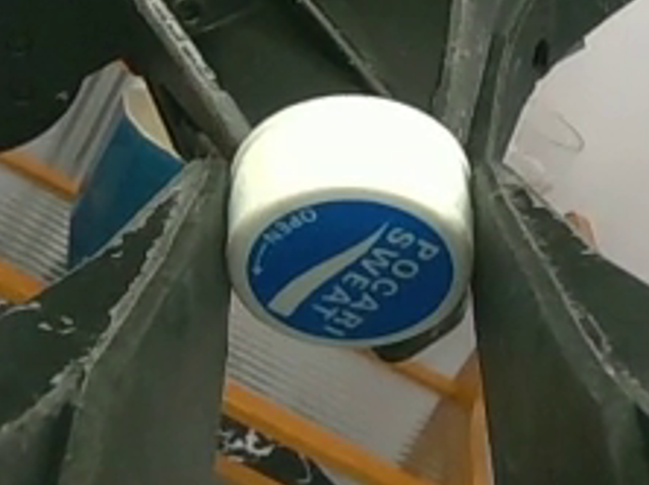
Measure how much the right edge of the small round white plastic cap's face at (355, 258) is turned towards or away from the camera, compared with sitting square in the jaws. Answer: 4 deg towards
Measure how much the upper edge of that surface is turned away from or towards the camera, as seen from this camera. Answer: 42 deg towards
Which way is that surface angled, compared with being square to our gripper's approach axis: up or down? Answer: up
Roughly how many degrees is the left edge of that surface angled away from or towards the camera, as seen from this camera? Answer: 5 deg away
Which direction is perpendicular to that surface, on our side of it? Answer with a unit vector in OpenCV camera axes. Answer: [-0.08, 0.66, -0.74]
